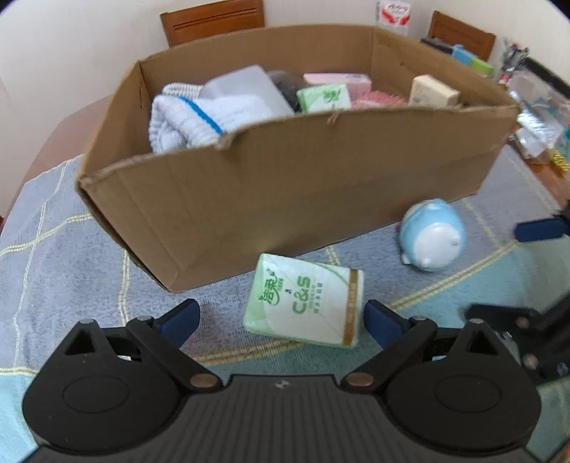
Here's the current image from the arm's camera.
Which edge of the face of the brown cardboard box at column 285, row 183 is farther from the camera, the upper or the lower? Lower.
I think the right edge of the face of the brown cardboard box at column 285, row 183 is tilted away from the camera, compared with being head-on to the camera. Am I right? Yes.
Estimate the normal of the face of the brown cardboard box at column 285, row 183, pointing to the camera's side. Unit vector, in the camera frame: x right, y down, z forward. (0.31, 0.78, -0.54)
